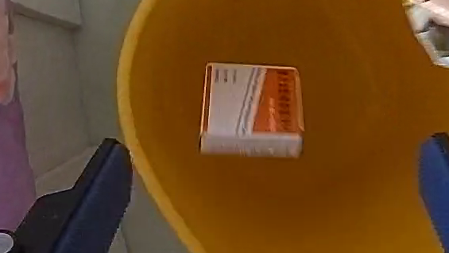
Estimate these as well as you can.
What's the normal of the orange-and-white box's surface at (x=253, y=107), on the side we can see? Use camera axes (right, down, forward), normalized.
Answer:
[0.03, -0.62, -0.78]
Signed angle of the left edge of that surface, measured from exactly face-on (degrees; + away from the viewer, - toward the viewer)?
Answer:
-6
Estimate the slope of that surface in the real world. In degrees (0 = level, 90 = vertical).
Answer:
45°
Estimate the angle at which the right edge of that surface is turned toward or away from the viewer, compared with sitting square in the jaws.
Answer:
5° away from the viewer
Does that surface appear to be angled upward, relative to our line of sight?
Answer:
yes
